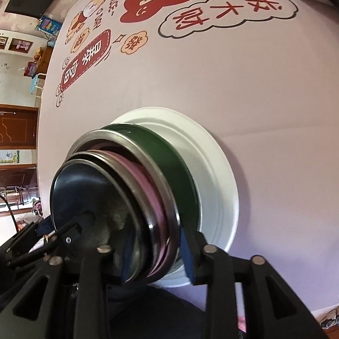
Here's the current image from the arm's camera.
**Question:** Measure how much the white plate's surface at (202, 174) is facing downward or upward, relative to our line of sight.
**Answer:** down by 6°

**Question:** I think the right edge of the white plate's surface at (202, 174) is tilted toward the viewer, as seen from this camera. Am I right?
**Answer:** yes

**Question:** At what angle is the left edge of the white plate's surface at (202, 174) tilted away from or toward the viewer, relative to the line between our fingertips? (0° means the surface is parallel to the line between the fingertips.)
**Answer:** away by 36°

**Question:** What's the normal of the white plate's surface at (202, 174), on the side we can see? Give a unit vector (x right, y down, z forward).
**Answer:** x=-0.51, y=0.07, z=-0.86

